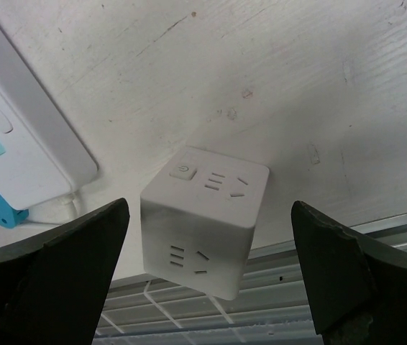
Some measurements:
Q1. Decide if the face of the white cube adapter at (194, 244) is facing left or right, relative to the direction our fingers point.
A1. left

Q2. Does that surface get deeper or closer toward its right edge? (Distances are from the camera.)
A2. closer

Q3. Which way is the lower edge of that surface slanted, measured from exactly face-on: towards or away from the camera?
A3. away from the camera

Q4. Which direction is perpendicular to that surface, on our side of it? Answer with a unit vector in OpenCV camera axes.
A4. x=-0.31, y=0.48, z=-0.82

